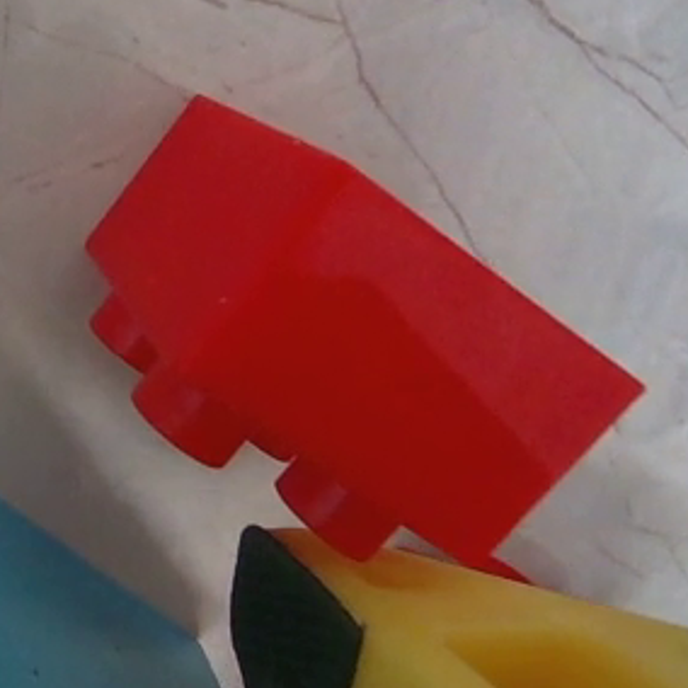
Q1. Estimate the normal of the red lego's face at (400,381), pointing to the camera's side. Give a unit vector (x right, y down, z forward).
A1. (0.37, 0.41, -0.84)

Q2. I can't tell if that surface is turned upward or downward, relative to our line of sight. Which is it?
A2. Down

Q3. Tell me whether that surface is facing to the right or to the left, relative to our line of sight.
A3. Right

